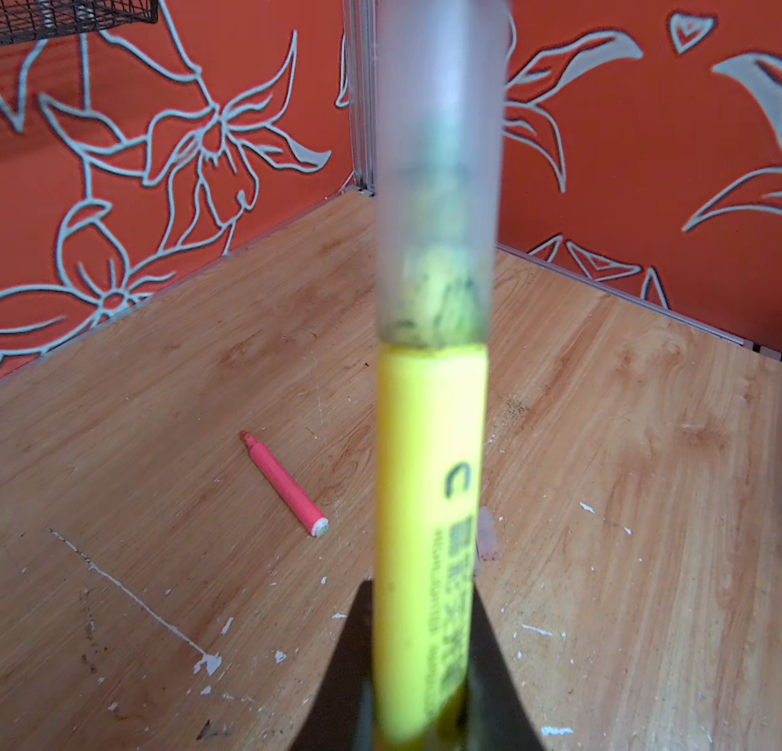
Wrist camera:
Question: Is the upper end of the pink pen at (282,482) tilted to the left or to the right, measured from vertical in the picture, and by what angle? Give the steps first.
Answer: Ends: upper (242,431); lower (323,533)
Result: left by 39 degrees

